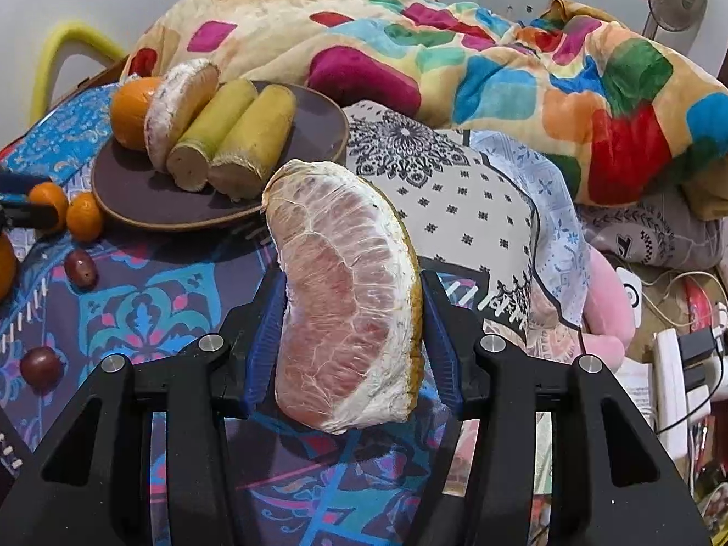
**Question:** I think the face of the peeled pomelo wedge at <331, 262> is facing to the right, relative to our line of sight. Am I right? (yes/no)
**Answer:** No.

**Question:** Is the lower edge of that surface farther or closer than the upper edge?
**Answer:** Closer.

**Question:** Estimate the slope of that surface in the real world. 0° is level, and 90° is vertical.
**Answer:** 22 degrees.

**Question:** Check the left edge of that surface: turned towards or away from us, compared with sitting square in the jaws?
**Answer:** Away.

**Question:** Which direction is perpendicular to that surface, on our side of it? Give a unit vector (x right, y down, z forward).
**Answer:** [-0.30, -0.37, -0.88]

